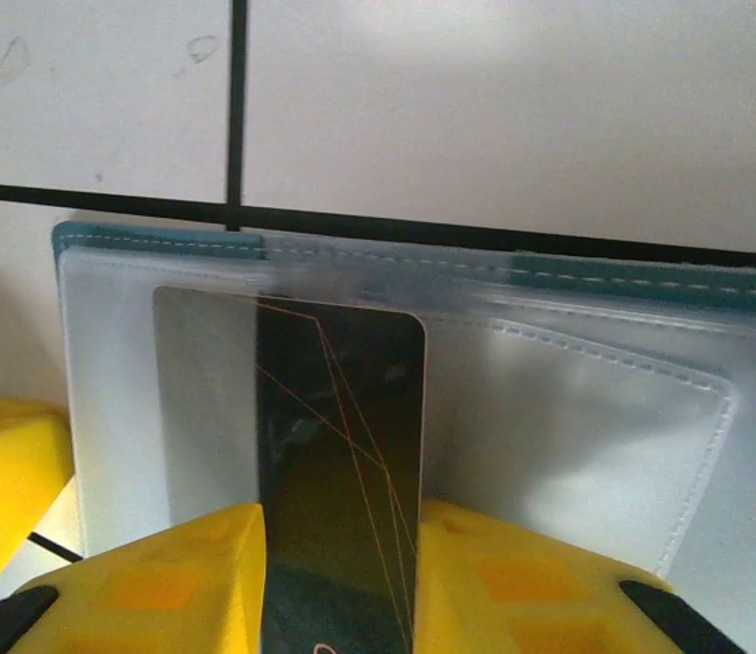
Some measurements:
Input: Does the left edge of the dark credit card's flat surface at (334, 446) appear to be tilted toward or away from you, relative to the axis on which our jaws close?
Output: Away.
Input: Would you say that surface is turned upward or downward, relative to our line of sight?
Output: Down.
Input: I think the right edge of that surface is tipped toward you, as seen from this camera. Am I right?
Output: Yes.
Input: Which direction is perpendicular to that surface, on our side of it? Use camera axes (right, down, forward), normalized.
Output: x=-0.42, y=0.13, z=-0.90
